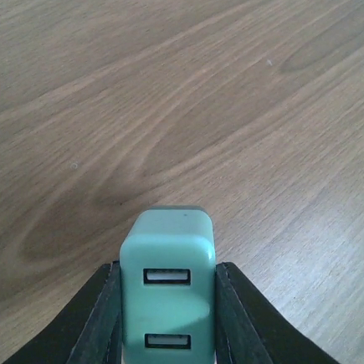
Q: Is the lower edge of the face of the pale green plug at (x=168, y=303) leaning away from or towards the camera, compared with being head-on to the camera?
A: Away from the camera.
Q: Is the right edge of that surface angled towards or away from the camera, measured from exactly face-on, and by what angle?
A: Towards the camera by 4°.
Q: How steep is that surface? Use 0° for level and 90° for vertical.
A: 24°.
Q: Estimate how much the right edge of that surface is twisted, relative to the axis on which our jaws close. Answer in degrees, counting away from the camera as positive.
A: -4
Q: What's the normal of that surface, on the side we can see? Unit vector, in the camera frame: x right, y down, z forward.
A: (-0.03, 0.10, -0.99)
